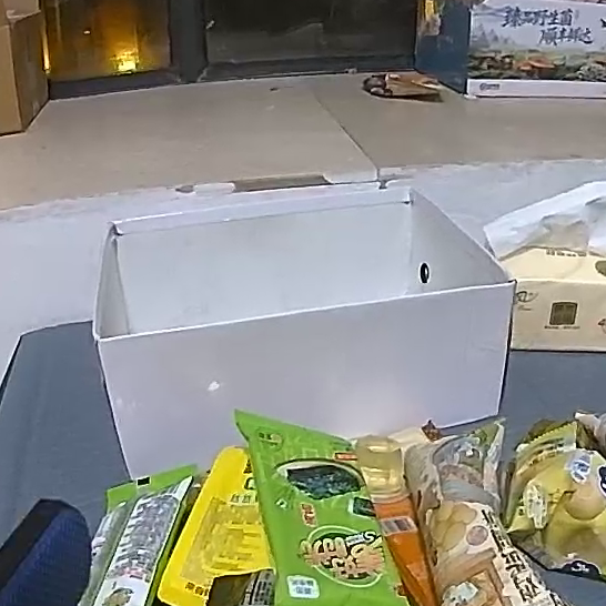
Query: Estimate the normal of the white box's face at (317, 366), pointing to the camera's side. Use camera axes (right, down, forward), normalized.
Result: x=0.21, y=0.48, z=-0.85
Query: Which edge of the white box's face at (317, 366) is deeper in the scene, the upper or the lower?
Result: the lower edge
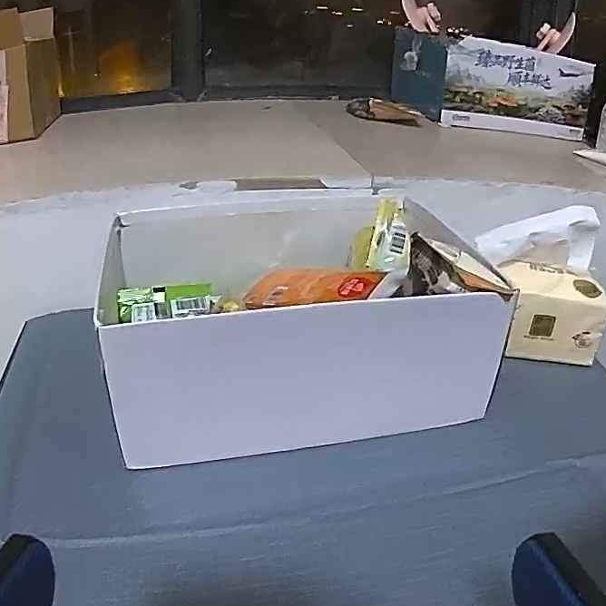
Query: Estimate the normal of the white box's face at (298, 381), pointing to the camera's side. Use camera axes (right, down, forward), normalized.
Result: x=0.24, y=0.49, z=-0.84
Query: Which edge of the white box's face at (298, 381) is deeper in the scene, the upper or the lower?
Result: the lower edge
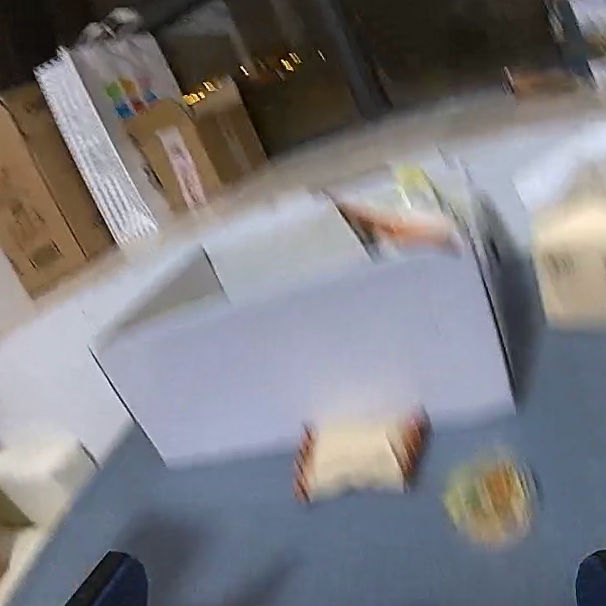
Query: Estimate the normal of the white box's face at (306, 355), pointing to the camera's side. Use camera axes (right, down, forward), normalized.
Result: x=-0.27, y=0.47, z=-0.84
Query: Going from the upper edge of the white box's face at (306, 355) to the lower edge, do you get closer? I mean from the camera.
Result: no
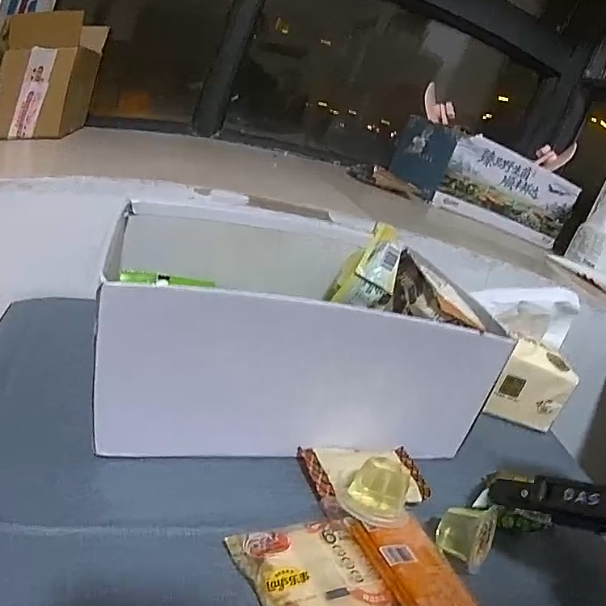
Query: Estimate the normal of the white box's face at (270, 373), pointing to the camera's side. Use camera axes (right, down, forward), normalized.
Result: x=0.25, y=0.43, z=-0.87
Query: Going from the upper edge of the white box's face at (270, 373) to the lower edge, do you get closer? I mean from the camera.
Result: no
